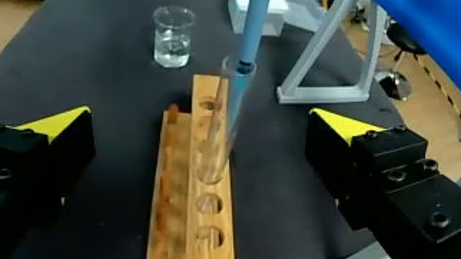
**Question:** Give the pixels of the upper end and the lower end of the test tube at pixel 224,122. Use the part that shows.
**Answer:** 241,59 and 205,183

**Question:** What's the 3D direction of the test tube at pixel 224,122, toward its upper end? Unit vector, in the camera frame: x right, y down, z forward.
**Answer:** x=0.19, y=-0.64, z=-0.75

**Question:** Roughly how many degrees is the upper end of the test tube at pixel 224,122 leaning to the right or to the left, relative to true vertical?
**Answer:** 2° to the right

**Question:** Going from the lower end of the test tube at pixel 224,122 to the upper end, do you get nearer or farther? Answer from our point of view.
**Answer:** nearer

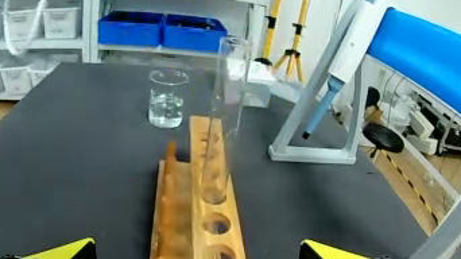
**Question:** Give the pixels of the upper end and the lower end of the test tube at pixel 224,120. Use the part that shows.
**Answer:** 239,37 and 208,203

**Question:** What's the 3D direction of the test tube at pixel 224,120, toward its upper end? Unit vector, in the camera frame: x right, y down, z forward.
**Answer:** x=0.17, y=-0.86, z=-0.49

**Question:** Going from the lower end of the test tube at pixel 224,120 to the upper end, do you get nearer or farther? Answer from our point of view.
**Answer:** nearer

